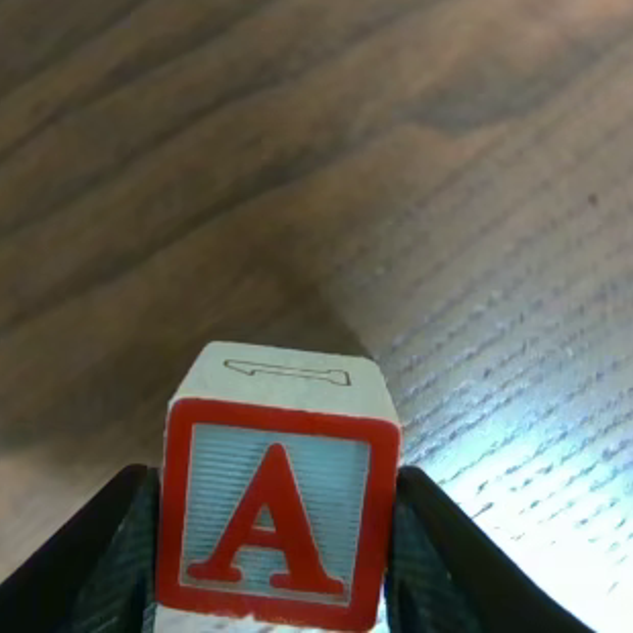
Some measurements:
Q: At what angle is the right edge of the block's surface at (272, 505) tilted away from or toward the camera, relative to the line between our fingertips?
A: 2 degrees toward.
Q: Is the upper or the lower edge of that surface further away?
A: Lower.
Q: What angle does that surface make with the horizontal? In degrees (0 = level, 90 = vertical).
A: 6 degrees.
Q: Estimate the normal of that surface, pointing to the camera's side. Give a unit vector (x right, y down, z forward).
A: [0.04, 0.09, -0.99]
